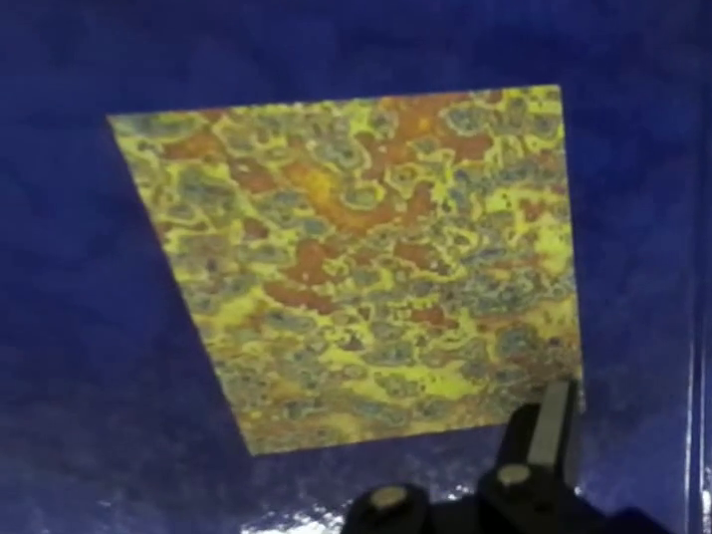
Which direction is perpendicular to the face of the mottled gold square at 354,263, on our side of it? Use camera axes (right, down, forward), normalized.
[-0.16, 0.44, -0.88]
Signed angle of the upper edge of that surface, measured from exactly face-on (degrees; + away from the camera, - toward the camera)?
-26
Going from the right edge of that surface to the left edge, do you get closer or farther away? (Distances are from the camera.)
farther away
